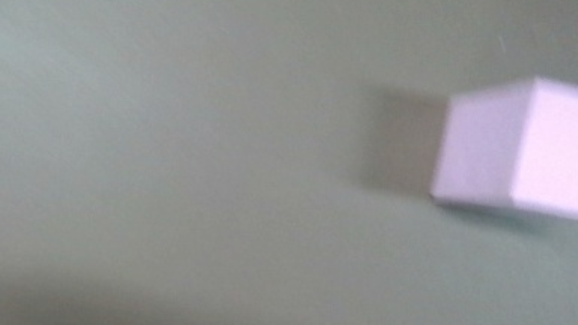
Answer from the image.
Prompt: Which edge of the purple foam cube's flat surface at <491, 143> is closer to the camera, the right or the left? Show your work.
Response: Normal (right, down, forward): [-0.94, -0.17, -0.28]
Result: right

